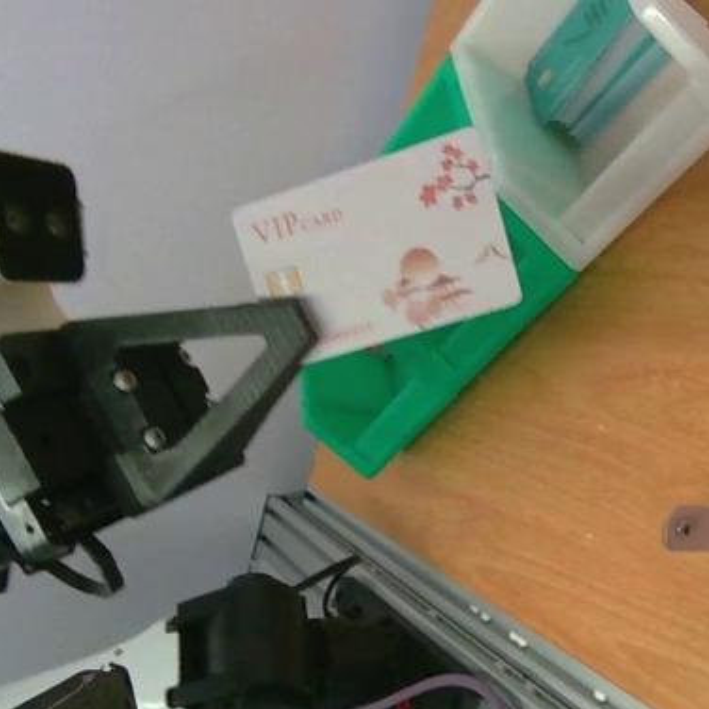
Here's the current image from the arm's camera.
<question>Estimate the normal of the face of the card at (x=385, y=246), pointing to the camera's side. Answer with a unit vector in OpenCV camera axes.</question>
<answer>[-0.33, 0.06, -0.94]</answer>
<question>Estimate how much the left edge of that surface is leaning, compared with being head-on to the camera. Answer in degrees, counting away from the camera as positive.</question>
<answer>17</answer>
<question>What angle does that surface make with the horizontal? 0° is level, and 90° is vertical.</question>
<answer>48 degrees.</answer>
